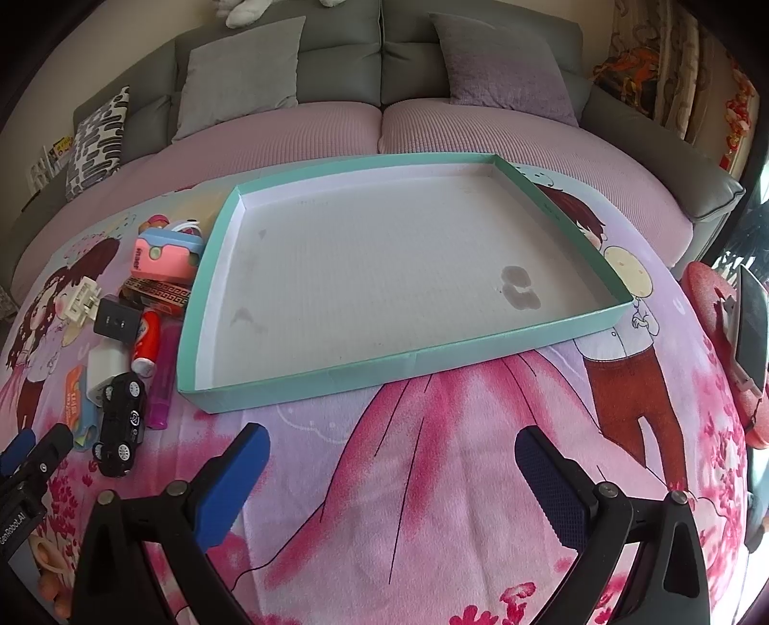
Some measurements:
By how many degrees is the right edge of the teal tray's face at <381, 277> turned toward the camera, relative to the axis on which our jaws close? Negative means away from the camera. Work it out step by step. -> Normal (right, down, forward): (-0.04, -0.61, -0.79)
Line between the fingertips: (1.00, 0.00, -0.02)
Result: 1
